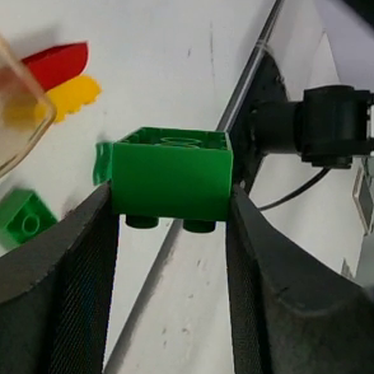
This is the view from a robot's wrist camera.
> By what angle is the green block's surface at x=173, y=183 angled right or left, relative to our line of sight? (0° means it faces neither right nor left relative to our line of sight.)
left by 6 deg
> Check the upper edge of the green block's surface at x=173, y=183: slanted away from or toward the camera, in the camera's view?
toward the camera
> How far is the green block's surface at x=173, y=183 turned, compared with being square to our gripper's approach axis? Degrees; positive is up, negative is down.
43
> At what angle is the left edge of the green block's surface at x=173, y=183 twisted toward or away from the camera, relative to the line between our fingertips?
away from the camera by 4 deg
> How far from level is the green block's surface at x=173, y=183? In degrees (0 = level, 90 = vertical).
61 deg
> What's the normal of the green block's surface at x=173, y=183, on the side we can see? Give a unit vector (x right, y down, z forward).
[-0.08, 0.23, -0.97]
